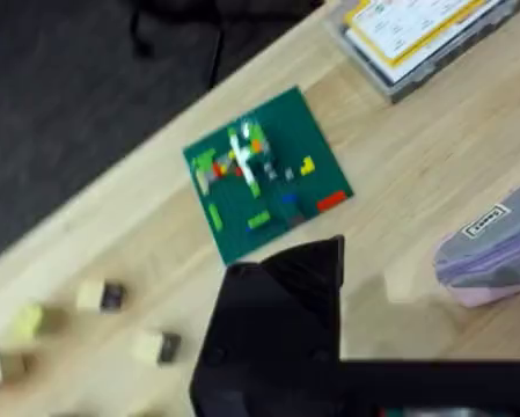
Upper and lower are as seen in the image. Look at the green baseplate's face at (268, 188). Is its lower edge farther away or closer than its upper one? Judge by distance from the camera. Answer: closer
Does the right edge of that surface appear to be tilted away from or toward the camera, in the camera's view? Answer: toward
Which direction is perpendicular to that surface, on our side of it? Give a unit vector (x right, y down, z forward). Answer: x=-0.40, y=-0.30, z=-0.87
